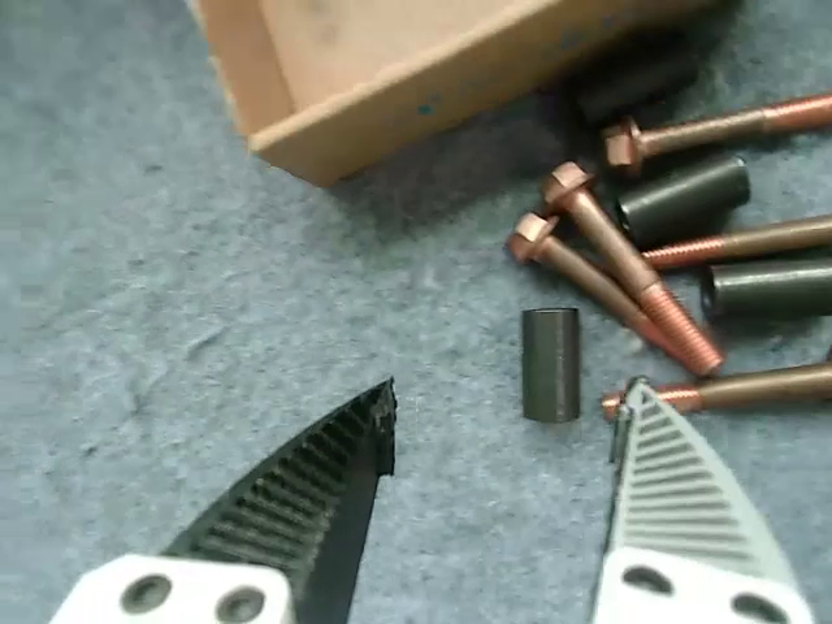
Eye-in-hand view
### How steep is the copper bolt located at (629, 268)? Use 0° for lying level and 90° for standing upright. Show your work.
Ends: lower (712, 371); upper (551, 172)
Axis, upper to lower (right, down, forward): x=0.58, y=0.80, z=-0.17
Up: x=-0.22, y=-0.04, z=-0.98
Result: 1°

